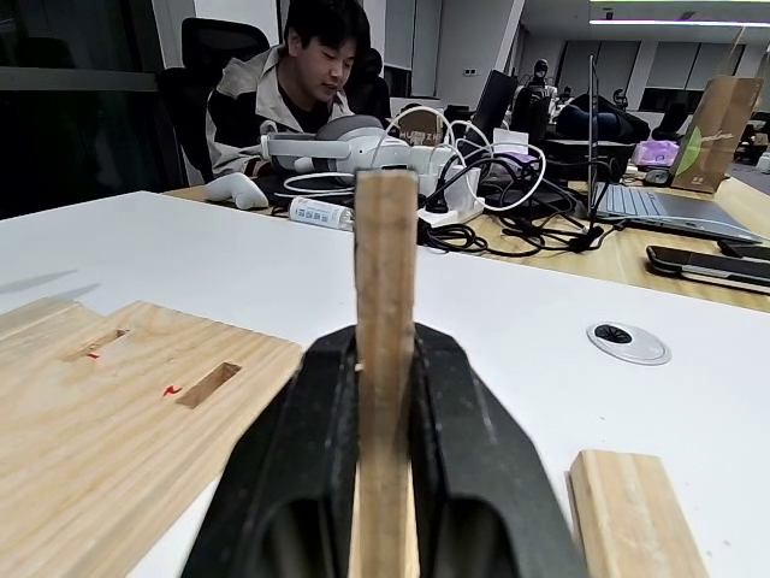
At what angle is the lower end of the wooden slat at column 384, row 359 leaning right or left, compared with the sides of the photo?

0°.

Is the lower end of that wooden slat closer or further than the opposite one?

Further.

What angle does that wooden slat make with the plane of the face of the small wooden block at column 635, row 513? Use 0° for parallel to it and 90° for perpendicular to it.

72°.

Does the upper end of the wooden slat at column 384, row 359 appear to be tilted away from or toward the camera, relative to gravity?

Away from the camera.

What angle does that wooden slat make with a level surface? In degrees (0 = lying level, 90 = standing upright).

73°.

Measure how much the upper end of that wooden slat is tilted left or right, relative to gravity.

4° left.

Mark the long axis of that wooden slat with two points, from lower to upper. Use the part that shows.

column 385, row 577 and column 384, row 171

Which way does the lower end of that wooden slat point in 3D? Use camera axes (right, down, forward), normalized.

(0.00, 0.99, 0.17)

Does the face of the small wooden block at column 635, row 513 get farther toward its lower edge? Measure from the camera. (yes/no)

No.

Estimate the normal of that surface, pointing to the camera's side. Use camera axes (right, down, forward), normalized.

(0.03, -0.88, -0.47)

